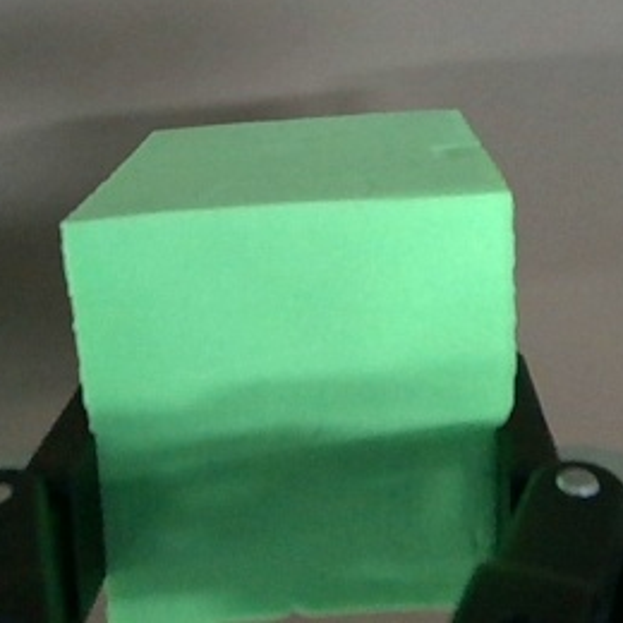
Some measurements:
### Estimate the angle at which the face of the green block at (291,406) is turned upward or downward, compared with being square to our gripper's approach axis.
Down by 1 degree

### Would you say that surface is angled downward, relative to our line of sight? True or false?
True

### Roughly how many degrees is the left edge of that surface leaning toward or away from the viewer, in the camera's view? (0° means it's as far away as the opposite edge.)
Away by 5 degrees

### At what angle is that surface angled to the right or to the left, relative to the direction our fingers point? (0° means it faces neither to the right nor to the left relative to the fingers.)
0 degrees

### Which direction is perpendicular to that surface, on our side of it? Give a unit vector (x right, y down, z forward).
[-0.06, 0.40, -0.91]

